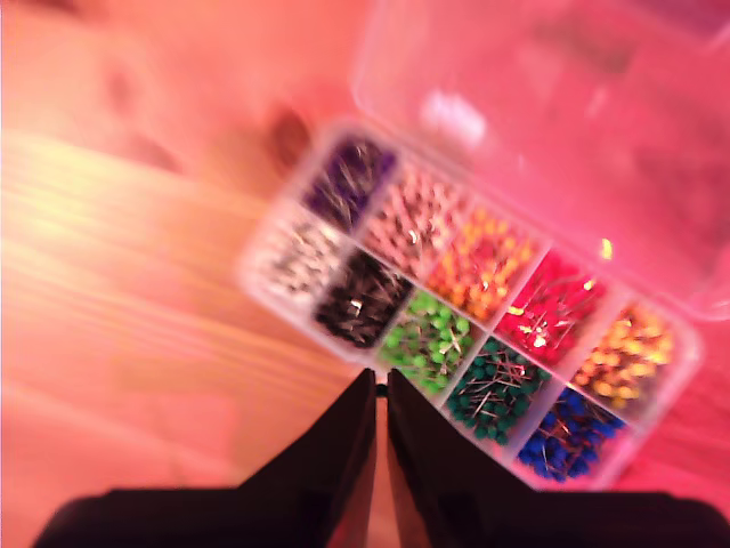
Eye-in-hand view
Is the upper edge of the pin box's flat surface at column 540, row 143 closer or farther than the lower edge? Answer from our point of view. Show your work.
Normal (right, down, forward): (-0.09, -0.10, -0.99)
Result: farther
